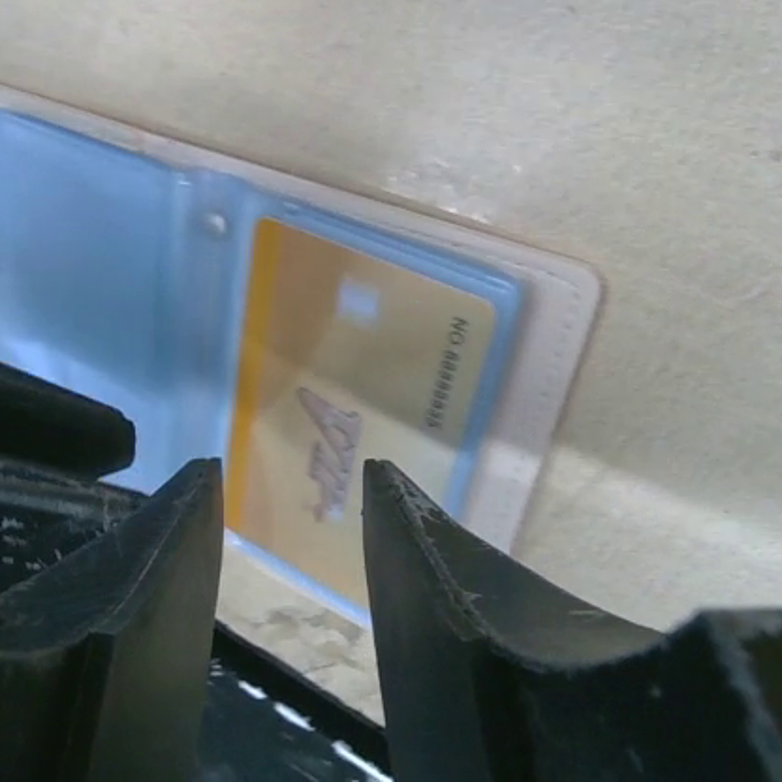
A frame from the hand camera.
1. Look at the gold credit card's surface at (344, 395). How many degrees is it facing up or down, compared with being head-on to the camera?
31 deg down
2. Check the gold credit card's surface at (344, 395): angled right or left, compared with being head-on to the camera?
left
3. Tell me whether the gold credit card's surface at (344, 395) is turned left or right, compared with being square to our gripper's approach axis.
left
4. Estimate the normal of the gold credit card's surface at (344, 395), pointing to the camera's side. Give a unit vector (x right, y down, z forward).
(-0.38, 0.46, -0.80)
